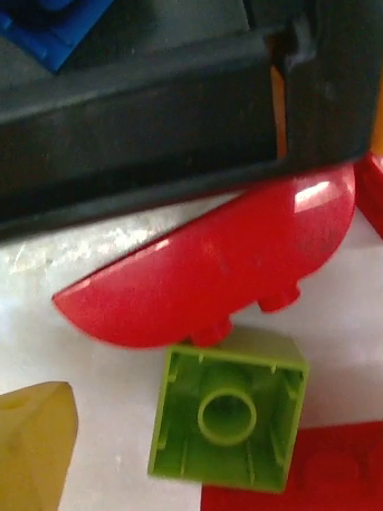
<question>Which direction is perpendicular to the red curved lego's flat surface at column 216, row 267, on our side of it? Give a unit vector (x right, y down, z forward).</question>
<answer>x=-0.05, y=0.17, z=-0.98</answer>
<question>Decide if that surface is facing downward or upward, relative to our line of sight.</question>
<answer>Down.</answer>
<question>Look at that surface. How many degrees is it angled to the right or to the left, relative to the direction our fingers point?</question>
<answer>Right by 2°.</answer>
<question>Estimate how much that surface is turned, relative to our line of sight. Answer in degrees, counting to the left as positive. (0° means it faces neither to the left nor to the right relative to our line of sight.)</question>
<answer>0</answer>
